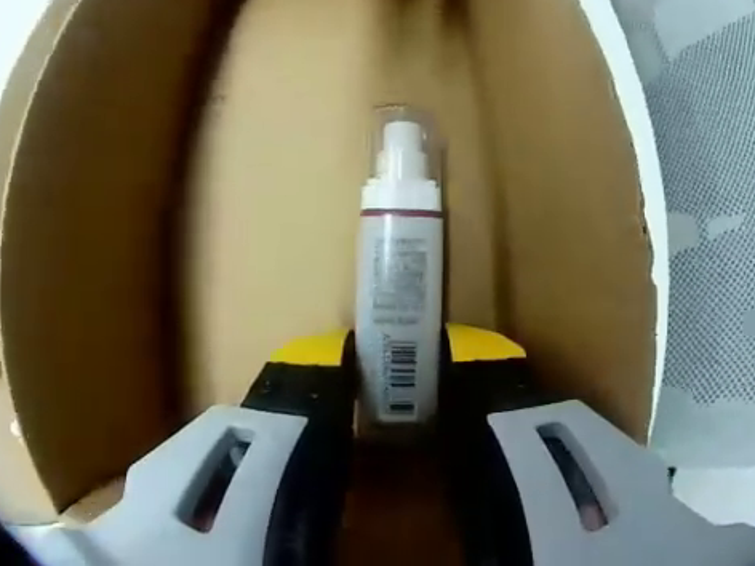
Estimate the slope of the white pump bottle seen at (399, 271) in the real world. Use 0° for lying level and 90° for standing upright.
5°.
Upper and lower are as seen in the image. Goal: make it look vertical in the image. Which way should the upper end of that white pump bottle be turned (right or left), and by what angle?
0°.
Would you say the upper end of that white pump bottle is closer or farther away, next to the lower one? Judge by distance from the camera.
Farther away.
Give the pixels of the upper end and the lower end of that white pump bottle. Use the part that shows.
(400, 115) and (398, 424)
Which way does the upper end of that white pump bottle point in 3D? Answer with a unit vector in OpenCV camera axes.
(0.02, -1.00, 0.09)
